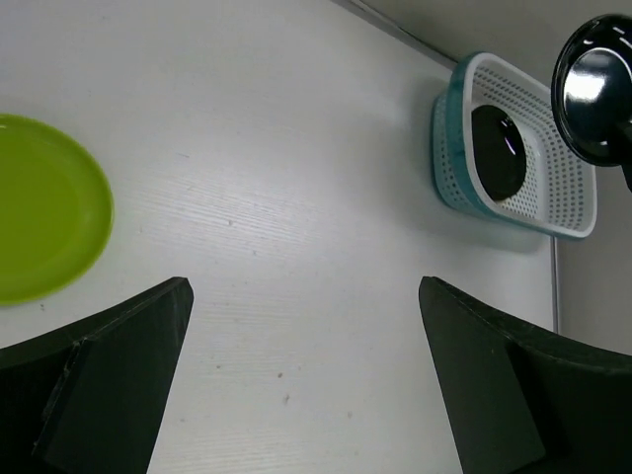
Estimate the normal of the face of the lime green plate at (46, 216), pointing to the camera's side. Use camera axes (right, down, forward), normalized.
[0.49, -0.11, -0.87]
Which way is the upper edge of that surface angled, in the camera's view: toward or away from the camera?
Away from the camera
